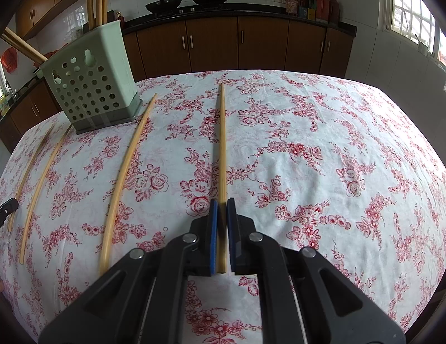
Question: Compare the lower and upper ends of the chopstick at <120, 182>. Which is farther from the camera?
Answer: upper

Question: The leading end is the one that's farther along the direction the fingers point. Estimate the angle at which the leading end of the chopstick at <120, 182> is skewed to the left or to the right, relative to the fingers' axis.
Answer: left by 5 deg

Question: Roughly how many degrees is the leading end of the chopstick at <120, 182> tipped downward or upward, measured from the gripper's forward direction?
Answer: up by 36 deg

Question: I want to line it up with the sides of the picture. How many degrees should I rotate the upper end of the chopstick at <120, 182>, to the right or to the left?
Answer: turn it left by 16 deg

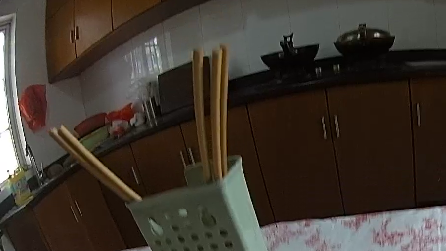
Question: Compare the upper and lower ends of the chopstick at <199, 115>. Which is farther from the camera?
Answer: lower

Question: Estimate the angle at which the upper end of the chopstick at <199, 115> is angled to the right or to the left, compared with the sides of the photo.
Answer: left by 5 deg

